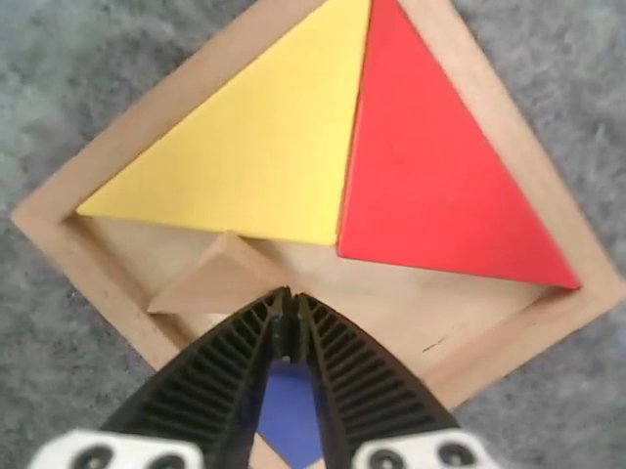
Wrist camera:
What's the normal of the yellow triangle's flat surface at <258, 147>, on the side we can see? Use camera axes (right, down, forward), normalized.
(0.01, 0.22, -0.98)

